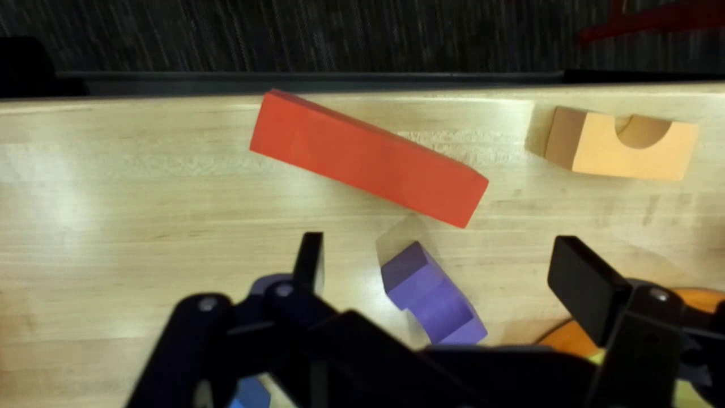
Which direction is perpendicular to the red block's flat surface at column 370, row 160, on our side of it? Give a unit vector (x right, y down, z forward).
(0.07, 0.31, -0.95)
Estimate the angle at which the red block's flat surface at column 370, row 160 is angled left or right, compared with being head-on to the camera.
5 degrees right
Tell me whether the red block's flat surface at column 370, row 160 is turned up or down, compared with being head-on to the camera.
Down
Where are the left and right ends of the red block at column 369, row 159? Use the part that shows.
column 258, row 113 and column 479, row 204
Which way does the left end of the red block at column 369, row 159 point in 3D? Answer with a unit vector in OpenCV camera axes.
(-0.92, -0.35, -0.19)
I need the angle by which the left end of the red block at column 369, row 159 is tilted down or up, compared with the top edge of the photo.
22 degrees up
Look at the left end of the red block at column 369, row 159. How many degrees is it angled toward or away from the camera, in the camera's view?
10 degrees toward
